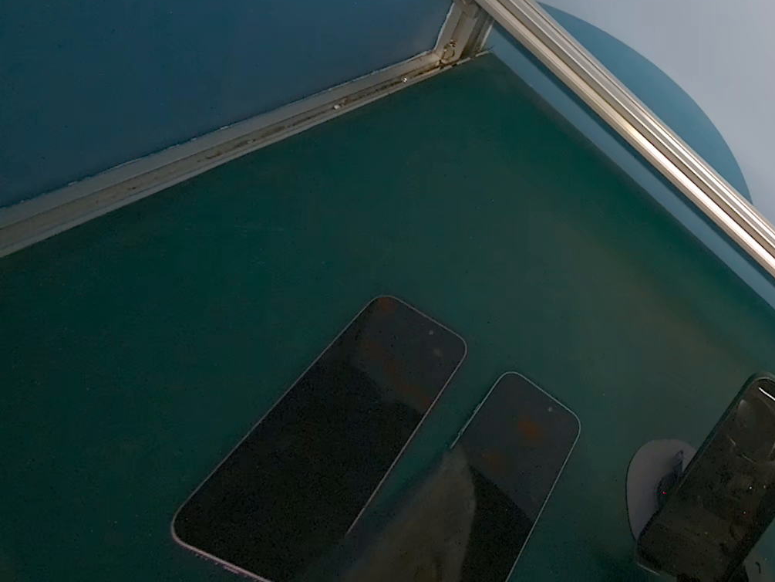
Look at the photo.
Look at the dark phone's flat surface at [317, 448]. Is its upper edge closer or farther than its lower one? farther
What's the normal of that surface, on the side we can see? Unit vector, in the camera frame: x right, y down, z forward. [0.21, -0.47, -0.86]
